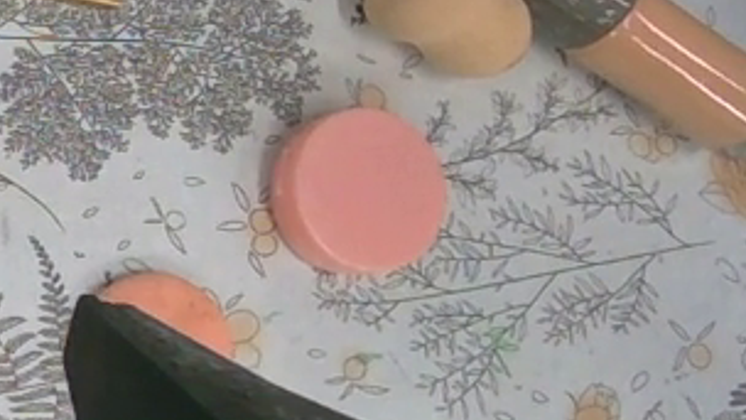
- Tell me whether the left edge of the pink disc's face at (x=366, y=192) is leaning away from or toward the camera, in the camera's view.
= Toward.
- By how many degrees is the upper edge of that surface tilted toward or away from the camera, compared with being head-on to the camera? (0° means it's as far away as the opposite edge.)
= Away by 6 degrees.
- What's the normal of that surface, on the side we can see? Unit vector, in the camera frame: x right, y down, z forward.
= x=0.56, y=-0.08, z=-0.82
